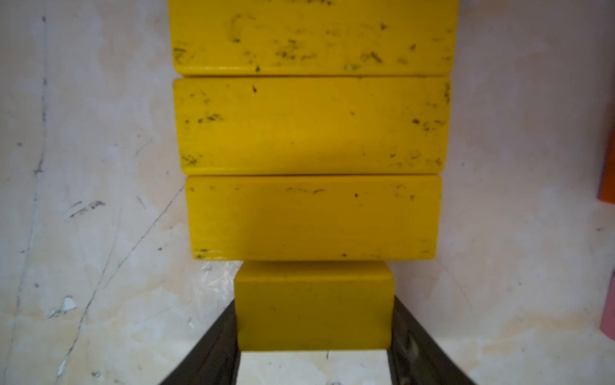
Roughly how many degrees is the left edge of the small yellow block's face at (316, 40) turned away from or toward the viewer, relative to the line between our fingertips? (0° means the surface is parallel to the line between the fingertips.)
1 degree toward.
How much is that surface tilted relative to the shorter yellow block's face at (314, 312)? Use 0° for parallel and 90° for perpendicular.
1 degree.
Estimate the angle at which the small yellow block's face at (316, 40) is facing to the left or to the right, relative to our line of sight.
3 degrees right.
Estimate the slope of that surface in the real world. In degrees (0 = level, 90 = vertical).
0 degrees.
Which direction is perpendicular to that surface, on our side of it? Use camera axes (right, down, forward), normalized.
x=0.01, y=0.15, z=-0.99
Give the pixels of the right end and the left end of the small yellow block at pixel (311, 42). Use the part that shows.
(458, 41) and (168, 43)
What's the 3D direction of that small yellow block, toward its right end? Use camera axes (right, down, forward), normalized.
x=1.00, y=-0.01, z=0.00
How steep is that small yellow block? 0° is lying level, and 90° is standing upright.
0 degrees.
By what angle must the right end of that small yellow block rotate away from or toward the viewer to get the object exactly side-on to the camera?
Turn it 2 degrees toward the viewer.
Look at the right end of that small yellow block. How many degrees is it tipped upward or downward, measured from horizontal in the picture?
1 degree up.
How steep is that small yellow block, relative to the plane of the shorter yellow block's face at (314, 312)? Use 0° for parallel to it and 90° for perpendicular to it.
1 degree.
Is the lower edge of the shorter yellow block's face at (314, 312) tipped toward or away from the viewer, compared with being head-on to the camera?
Away.
